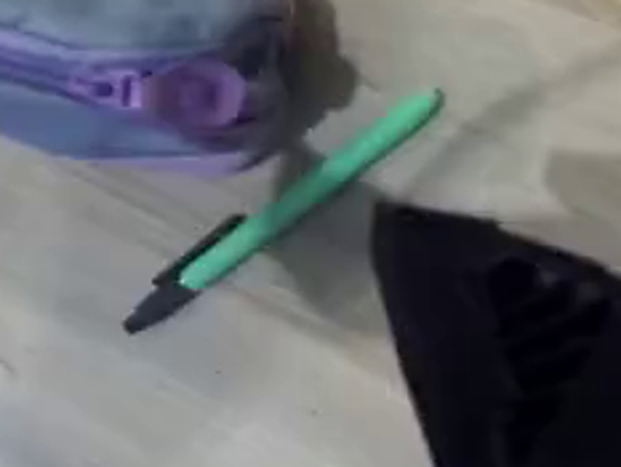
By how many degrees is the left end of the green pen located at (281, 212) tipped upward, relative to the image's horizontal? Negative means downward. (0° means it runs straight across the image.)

-36

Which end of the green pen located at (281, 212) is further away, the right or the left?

the left end

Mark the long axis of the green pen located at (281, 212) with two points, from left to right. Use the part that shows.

(123, 325) and (443, 95)

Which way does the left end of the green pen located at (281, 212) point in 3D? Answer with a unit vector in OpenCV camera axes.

x=-0.77, y=0.55, z=0.32

